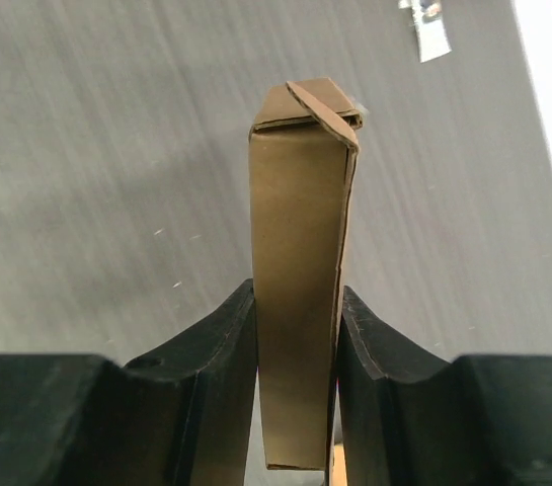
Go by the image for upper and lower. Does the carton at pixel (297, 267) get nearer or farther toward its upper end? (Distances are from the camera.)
Nearer
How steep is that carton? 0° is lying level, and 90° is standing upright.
25 deg
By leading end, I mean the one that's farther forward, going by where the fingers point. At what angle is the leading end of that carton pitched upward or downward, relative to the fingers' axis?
Upward by 65 deg
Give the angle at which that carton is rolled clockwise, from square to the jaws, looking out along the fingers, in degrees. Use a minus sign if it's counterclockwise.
1
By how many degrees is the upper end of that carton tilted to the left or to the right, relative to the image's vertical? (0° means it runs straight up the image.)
To the right by 1 deg
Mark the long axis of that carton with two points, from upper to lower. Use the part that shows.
(301, 77) and (292, 469)
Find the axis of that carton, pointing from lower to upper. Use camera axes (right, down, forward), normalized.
x=0.00, y=-0.90, z=-0.43
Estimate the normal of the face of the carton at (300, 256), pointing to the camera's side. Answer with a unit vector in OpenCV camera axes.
x=-0.19, y=0.43, z=-0.88
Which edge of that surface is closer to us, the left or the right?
The right edge
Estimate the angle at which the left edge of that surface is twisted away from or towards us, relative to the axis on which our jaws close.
Away from us by 7 deg
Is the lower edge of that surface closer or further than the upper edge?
Further
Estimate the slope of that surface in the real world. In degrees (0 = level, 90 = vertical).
50 deg
